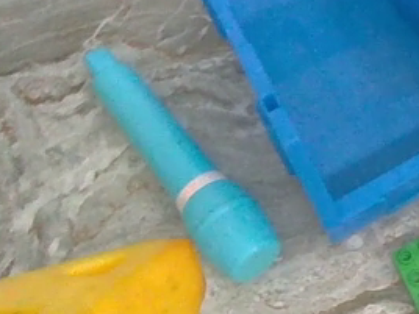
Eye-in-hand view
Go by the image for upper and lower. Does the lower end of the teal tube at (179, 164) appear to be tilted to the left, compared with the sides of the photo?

no

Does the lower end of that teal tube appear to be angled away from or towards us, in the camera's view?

towards

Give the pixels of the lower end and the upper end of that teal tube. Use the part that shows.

(263, 272) and (91, 50)

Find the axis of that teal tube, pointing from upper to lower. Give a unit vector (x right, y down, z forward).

x=0.49, y=0.63, z=-0.60

